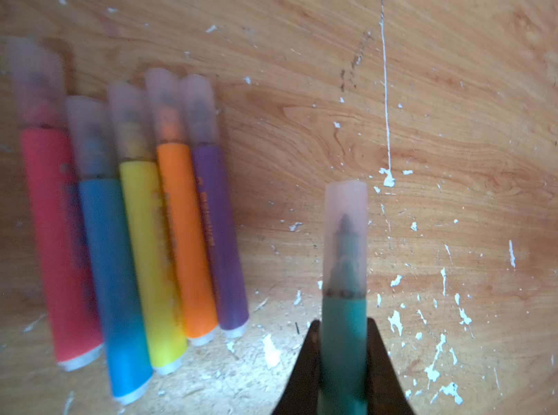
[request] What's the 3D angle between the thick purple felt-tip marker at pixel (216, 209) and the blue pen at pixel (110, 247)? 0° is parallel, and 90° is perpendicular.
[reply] 0°.
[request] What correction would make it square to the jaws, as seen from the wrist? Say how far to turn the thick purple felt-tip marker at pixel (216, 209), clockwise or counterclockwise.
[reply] Turn it 11° CW.
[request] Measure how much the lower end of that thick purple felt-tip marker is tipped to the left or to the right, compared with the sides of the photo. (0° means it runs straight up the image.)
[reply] 10° right.
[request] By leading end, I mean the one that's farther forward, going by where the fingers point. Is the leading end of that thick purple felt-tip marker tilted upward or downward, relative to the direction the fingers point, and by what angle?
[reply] 64° up.
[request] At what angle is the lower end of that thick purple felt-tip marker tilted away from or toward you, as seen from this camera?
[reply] 2° toward.
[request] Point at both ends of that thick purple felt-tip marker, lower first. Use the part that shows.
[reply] (237, 336) and (193, 74)
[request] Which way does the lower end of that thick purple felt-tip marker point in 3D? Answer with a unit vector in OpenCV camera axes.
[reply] (0.17, 0.98, 0.00)
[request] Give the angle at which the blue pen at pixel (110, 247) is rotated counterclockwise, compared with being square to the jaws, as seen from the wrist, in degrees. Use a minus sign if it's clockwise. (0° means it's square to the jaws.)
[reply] 11
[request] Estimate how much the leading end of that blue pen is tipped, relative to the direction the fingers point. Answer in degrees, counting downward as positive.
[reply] -64
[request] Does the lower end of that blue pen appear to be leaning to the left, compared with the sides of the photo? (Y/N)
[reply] N
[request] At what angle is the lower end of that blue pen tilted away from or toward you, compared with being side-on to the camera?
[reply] 2° away.
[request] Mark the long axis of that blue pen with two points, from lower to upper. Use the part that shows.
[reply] (136, 399) and (84, 96)
